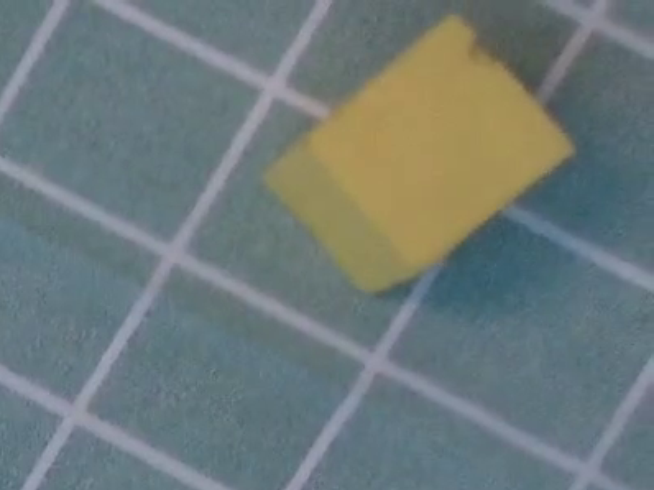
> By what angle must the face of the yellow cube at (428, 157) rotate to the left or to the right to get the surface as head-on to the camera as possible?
Turn it left by 16 deg.
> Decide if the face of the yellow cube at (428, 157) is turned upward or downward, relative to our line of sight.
Up.
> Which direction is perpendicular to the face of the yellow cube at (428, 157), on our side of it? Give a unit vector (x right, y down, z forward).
[0.22, -0.15, -0.96]
